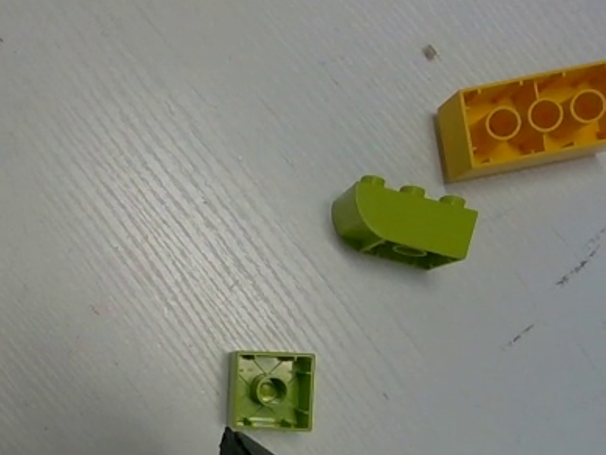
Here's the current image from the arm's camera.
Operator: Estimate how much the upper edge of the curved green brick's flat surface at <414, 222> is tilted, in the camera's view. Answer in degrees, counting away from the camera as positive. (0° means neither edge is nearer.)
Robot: 13
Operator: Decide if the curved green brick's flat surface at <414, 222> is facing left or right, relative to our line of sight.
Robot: Right
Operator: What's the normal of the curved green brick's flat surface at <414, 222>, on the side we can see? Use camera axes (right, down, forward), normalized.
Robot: (0.21, -0.21, -0.96)
